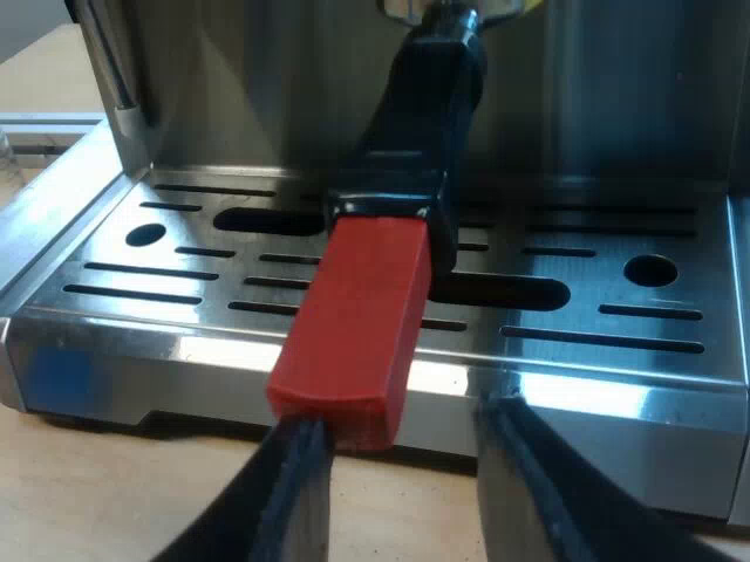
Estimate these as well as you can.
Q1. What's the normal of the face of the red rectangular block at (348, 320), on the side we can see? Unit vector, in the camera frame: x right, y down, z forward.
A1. x=-0.10, y=-0.73, z=-0.68

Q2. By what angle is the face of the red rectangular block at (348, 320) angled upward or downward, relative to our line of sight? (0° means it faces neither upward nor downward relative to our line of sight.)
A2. Upward by 44 degrees.

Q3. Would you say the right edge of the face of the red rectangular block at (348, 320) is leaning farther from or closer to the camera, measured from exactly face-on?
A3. Closer to the camera.

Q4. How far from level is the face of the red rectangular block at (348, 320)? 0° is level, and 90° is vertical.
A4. 4 degrees.

